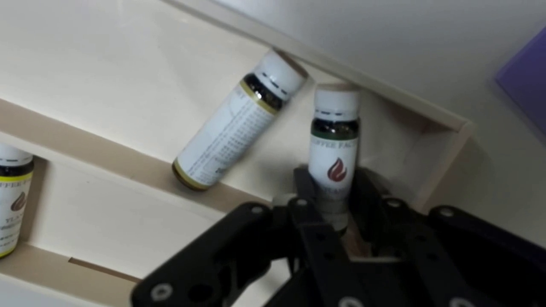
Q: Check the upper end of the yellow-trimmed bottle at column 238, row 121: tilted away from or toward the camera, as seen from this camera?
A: toward the camera
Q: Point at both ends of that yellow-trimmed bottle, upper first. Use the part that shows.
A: column 293, row 58 and column 184, row 183
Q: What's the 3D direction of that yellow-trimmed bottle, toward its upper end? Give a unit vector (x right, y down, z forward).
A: [0.66, -0.71, -0.25]
